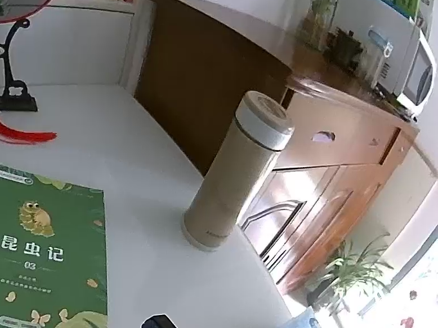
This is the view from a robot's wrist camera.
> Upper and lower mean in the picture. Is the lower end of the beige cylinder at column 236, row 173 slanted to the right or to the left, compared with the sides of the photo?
Left.
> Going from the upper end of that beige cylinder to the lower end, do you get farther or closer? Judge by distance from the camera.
Farther.
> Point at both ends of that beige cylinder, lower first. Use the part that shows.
column 192, row 244 and column 273, row 100
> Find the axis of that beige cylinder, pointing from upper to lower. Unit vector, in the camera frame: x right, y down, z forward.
x=-0.43, y=0.75, z=0.50
